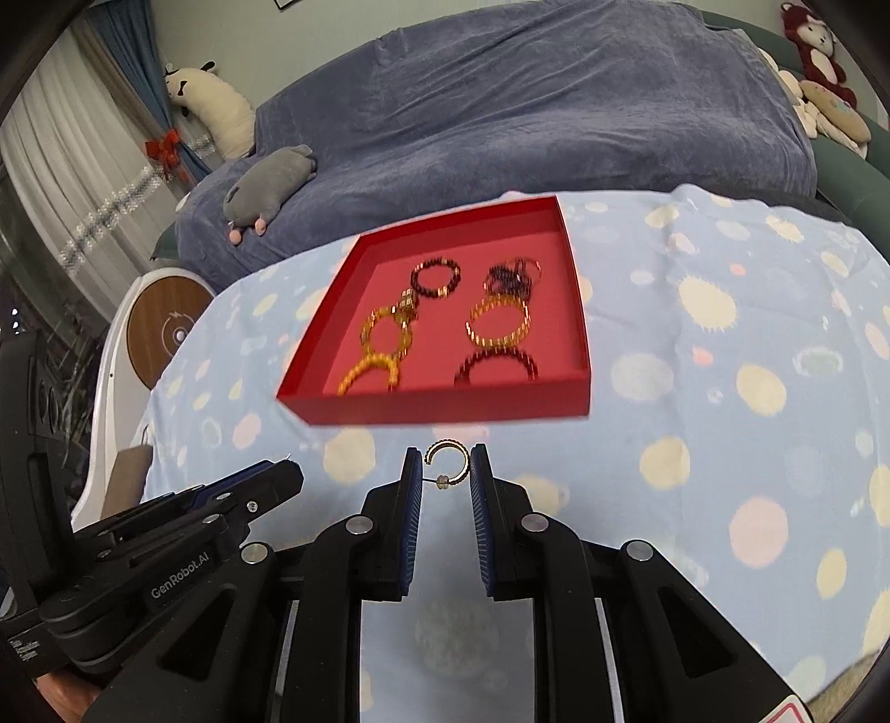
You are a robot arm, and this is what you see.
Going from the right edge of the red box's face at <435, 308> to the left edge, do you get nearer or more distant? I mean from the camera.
More distant

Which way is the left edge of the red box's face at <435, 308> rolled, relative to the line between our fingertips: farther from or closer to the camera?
Farther from the camera

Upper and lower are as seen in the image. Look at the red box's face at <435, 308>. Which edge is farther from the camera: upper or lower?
The upper edge

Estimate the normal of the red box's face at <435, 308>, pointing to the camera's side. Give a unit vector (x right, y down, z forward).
[-0.32, -0.61, -0.73]

